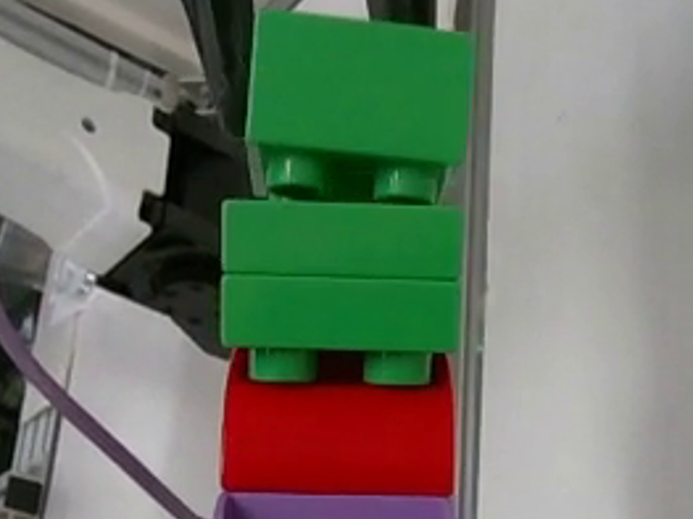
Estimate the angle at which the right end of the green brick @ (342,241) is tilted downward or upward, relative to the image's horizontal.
down by 2°

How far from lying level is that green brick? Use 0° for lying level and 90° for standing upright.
52°

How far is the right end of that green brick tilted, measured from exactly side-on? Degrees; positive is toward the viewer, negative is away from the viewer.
1

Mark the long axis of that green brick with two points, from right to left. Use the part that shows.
(461,245) and (222,237)

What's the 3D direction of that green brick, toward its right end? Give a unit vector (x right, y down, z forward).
x=1.00, y=0.03, z=-0.01

